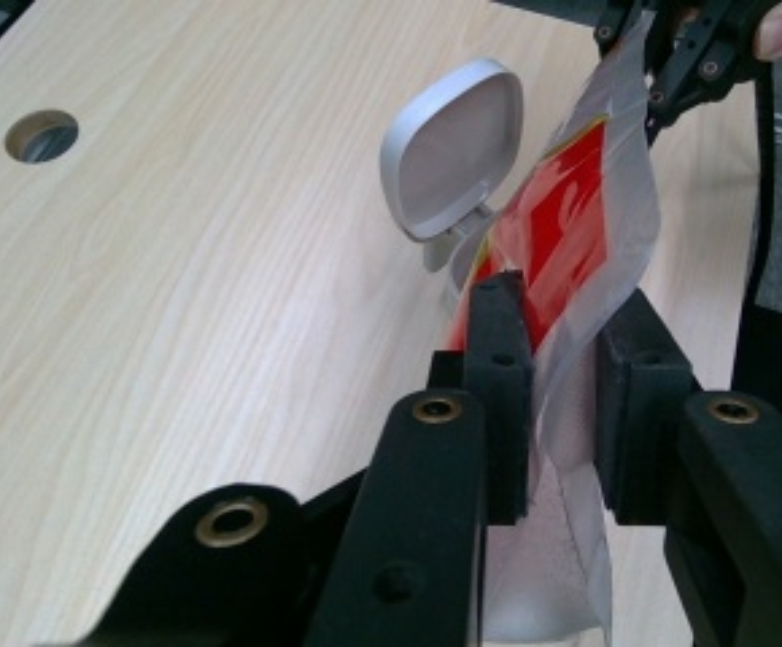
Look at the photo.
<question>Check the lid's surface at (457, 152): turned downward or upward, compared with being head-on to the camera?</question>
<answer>downward</answer>
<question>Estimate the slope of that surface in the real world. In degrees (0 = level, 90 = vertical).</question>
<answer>87°</answer>
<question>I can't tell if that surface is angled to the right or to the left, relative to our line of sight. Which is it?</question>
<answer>to the right</answer>
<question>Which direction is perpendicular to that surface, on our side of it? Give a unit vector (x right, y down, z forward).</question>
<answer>x=0.61, y=0.67, z=-0.44</answer>
